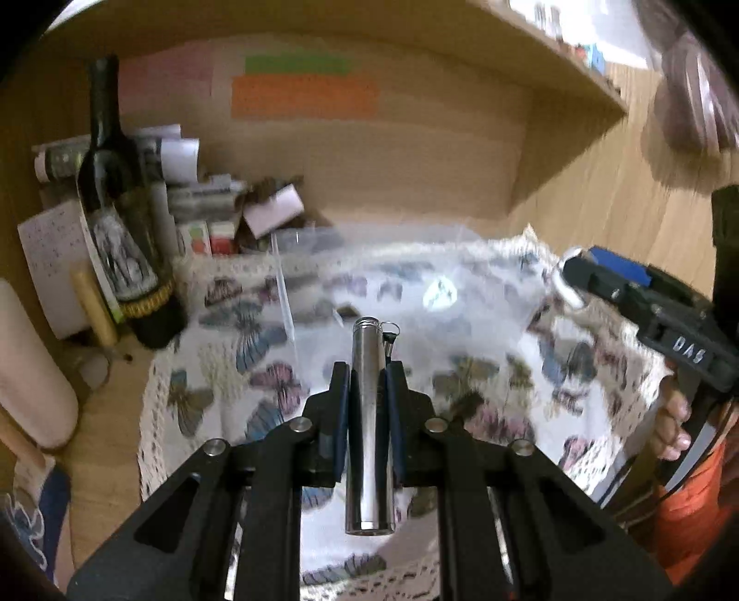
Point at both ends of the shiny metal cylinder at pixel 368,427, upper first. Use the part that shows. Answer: 366,317 and 371,535
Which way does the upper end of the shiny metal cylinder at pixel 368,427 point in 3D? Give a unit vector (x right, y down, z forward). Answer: [-0.02, -0.68, 0.73]
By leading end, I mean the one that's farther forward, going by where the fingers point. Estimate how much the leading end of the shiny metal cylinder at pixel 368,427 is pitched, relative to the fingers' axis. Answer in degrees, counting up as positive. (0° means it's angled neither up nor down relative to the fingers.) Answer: 27
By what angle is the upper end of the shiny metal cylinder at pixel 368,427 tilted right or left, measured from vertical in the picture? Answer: left by 2°
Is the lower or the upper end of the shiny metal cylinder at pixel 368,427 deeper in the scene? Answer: the upper end
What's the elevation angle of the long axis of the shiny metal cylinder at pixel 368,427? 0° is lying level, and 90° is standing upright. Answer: 5°
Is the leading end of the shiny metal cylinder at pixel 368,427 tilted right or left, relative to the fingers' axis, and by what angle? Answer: left by 1°
